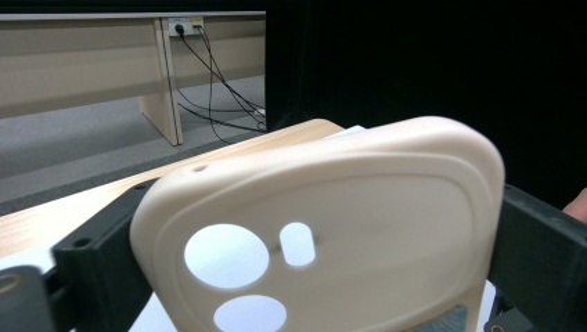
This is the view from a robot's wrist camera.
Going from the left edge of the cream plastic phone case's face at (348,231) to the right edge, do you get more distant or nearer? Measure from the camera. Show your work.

Normal (right, down, forward): (0.09, 0.38, -0.92)
Result: more distant

